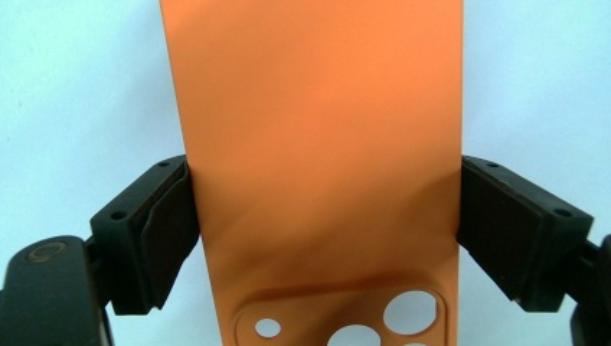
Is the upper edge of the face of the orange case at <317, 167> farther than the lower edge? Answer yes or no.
No
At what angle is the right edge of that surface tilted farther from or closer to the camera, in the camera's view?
Farther by 4 degrees
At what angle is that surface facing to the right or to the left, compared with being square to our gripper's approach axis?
Right by 2 degrees
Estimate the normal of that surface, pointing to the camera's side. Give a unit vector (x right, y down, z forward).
[0.03, 0.24, -0.97]
